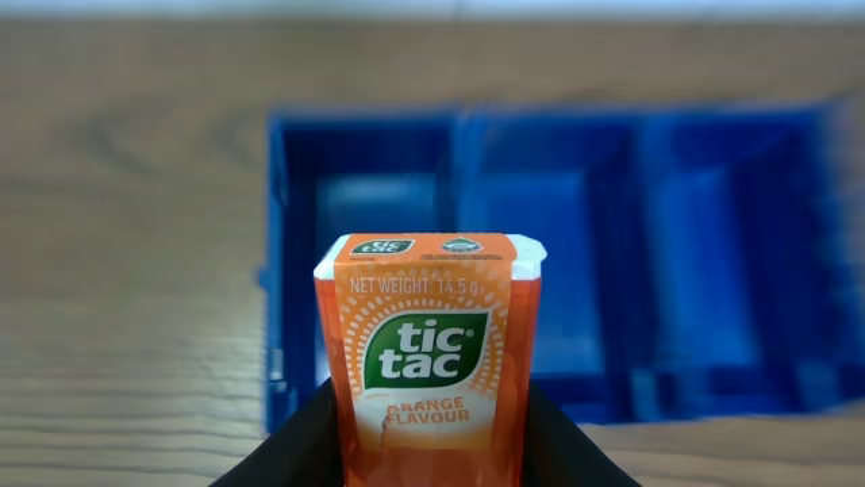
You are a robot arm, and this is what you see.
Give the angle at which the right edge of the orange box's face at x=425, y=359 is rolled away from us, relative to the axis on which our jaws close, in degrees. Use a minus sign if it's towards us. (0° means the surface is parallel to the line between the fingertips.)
4
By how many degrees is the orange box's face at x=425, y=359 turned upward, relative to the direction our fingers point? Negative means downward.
12
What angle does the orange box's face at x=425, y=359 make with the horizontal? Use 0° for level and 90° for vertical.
27°
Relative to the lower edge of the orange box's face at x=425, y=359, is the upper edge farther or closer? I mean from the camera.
Closer
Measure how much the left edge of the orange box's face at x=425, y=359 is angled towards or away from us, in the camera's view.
0°
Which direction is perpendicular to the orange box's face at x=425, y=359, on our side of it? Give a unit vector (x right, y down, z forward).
(0.02, 0.25, -0.97)
